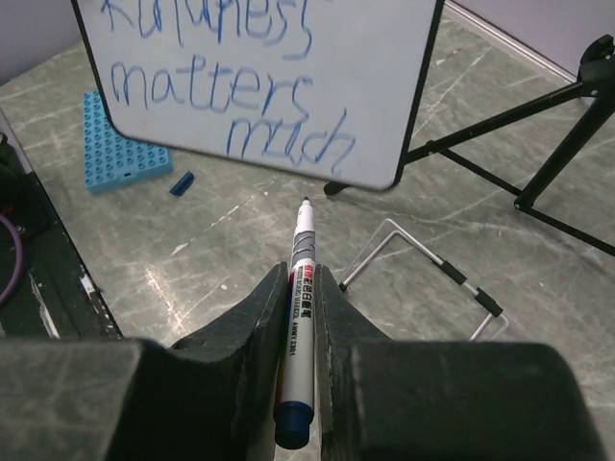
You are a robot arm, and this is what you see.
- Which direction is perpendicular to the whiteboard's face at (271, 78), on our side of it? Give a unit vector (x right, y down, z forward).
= x=-0.29, y=0.61, z=-0.74
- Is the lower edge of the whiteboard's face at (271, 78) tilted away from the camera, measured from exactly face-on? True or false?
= True
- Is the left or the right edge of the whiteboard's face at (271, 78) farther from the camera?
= Left
